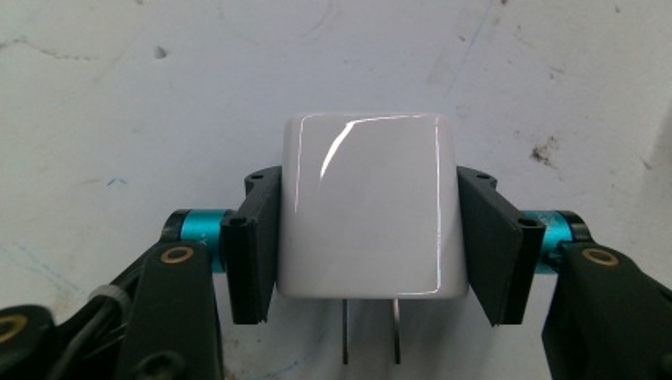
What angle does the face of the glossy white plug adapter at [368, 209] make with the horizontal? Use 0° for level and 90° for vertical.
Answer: 4°.
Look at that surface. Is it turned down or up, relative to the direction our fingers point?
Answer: Up.
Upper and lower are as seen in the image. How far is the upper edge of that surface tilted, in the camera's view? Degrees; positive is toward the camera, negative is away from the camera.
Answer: -12
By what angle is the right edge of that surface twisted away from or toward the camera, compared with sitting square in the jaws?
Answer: 3° toward.
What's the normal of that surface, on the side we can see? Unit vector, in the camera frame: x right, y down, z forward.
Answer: x=-0.05, y=-0.27, z=-0.96
